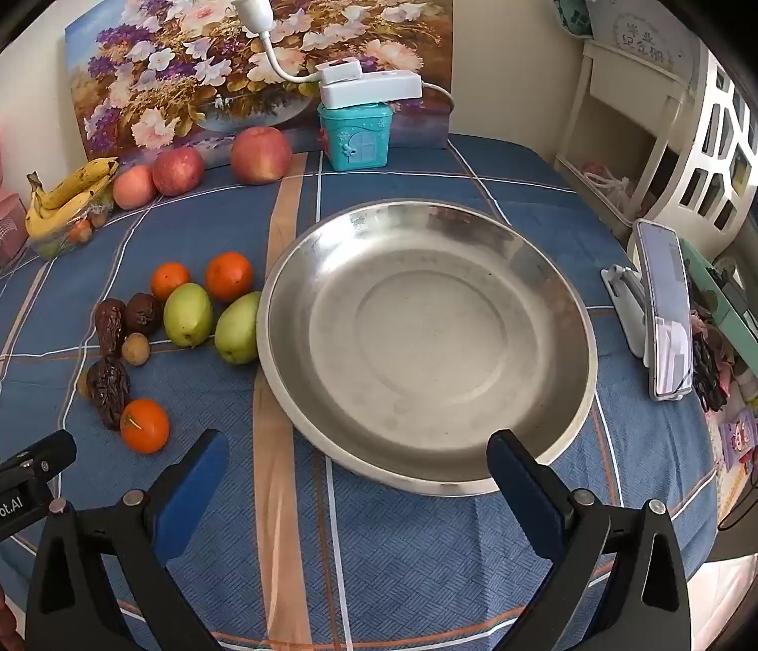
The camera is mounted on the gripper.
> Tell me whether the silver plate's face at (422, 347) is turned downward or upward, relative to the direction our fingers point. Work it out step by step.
Normal (right, down, forward): x=0.05, y=-0.56, z=-0.83
Fingers: x=-0.07, y=-0.20, z=0.98
Result: Up.
